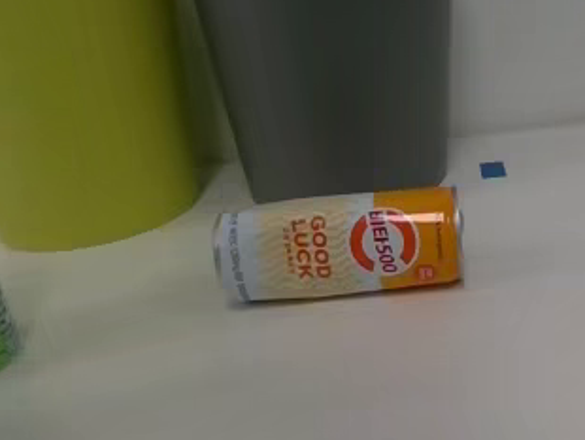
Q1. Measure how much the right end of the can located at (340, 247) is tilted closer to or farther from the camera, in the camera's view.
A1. 8 deg closer

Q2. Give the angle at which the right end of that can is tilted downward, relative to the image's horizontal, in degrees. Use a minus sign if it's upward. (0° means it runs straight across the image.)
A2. -7

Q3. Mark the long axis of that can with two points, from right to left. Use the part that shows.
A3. (462, 231) and (215, 262)

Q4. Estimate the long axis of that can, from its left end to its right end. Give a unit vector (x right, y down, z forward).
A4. x=0.97, y=-0.13, z=-0.20

